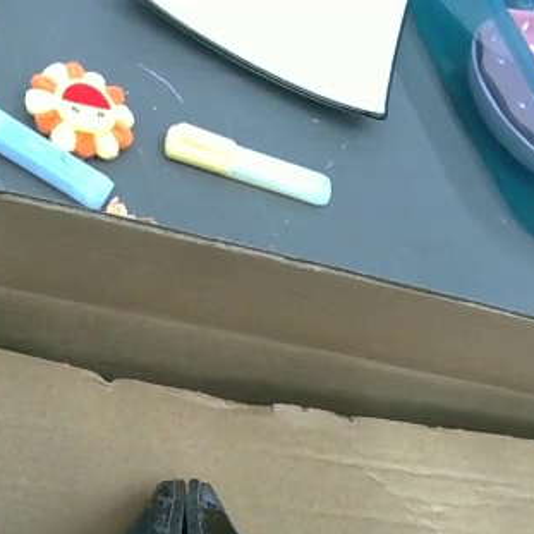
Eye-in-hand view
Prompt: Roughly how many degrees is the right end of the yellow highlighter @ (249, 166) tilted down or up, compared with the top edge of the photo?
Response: 19 degrees down

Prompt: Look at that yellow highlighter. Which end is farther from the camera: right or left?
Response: right

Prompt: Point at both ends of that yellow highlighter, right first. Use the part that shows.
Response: (331, 194) and (166, 137)

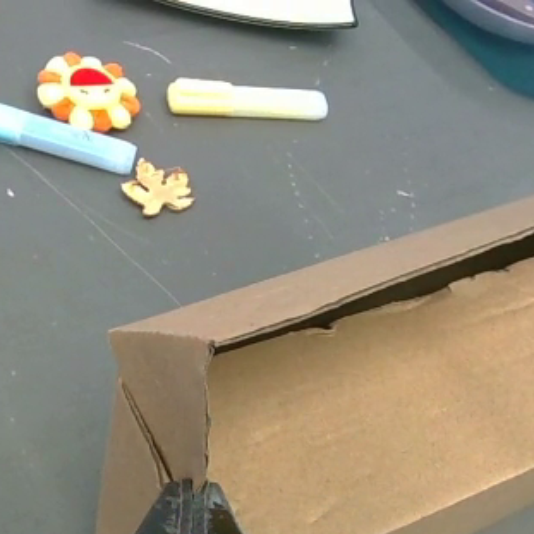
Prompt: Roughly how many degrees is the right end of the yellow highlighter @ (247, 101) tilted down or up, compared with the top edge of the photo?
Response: 4 degrees down

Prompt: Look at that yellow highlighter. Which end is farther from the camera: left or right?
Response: right

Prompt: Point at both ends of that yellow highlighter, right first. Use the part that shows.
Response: (327, 107) and (167, 95)

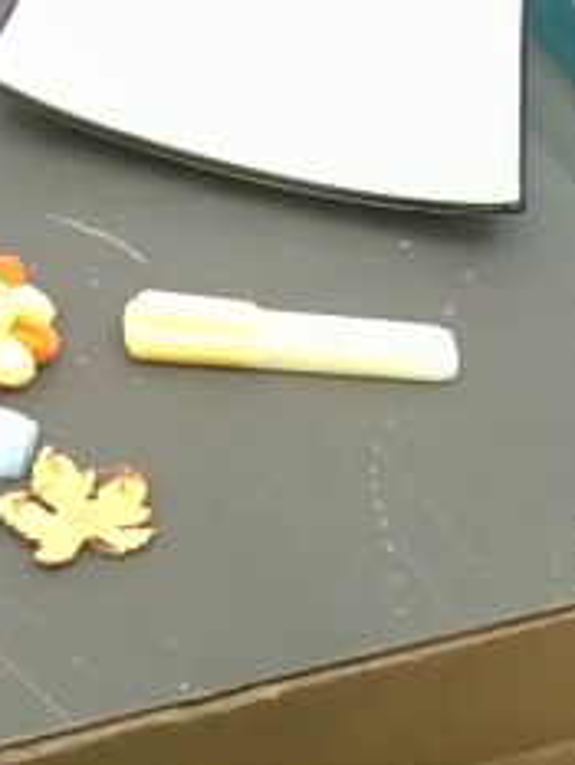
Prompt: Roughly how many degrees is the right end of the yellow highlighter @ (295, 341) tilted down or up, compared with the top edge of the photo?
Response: 6 degrees down

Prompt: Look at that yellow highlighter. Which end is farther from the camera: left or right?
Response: right

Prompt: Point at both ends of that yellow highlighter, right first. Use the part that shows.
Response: (458, 358) and (123, 323)

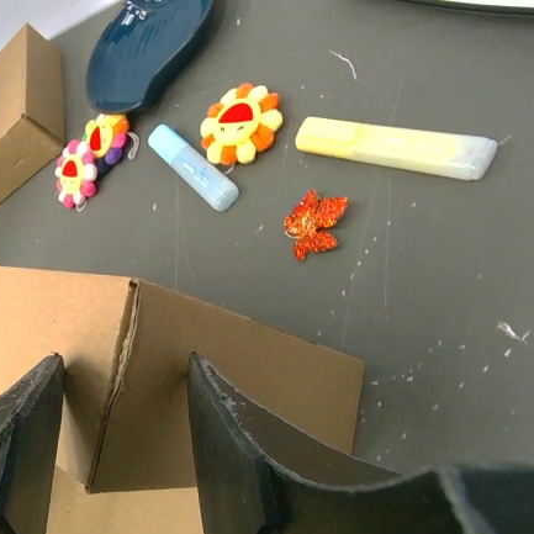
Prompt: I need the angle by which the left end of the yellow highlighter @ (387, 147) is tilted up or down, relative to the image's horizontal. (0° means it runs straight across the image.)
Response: 9 degrees up

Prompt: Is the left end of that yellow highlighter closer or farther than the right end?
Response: farther

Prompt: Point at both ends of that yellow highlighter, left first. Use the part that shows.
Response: (297, 132) and (491, 163)

